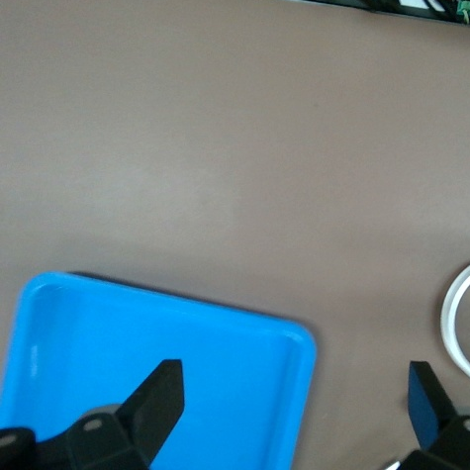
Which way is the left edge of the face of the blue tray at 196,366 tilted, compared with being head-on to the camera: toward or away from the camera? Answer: Away
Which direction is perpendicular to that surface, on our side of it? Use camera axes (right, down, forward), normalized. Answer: [-0.16, 0.04, -0.99]
